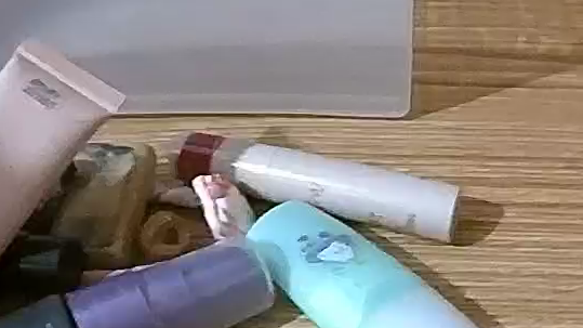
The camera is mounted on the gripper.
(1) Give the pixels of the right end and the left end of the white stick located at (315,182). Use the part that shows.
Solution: (458,220) and (171,147)
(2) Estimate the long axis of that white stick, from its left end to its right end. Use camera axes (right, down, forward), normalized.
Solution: x=0.90, y=0.22, z=-0.37
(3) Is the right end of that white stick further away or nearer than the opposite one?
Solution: Nearer.
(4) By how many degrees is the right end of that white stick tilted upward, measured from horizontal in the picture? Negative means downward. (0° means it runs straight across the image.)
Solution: -14
